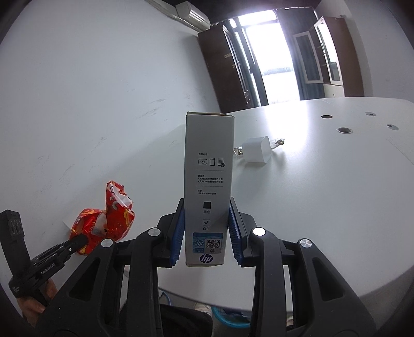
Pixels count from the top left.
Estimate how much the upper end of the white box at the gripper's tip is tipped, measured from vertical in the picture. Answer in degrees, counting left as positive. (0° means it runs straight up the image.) -3
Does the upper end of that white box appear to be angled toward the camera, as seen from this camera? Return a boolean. True
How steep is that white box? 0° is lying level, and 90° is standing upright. 62 degrees
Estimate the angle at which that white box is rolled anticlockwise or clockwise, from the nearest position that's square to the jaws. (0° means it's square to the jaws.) Clockwise by 2 degrees
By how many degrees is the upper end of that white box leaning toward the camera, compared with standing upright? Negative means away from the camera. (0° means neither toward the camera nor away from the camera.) -16
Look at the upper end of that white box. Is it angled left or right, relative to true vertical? Right
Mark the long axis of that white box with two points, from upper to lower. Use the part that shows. column 211, row 112 and column 203, row 267
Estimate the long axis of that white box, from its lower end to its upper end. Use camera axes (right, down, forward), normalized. [0.05, -0.99, -0.13]
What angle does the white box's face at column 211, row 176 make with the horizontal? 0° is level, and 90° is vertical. 72 degrees
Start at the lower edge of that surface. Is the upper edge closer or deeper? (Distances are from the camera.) Closer
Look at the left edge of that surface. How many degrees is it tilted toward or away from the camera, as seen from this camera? Toward by 4 degrees
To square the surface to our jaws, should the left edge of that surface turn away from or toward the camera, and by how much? Turn it away from the camera by 2 degrees
